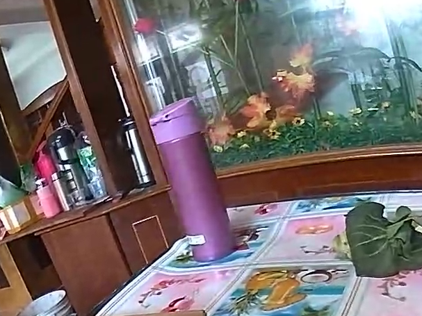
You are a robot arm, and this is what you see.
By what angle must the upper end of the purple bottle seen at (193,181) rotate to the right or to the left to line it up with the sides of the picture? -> Turn it to the right by 17°.
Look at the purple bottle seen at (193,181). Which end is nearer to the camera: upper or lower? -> The upper end.
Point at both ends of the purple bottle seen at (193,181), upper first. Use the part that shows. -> (169,102) and (216,260)
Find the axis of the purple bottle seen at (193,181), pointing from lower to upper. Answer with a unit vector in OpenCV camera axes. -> [-0.26, -0.96, -0.09]
